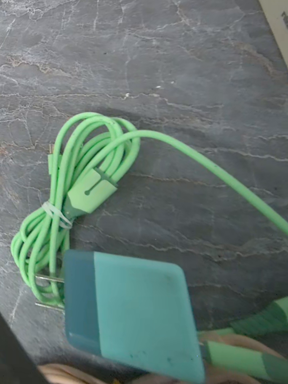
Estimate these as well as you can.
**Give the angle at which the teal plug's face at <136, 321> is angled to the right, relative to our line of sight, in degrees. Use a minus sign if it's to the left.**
4

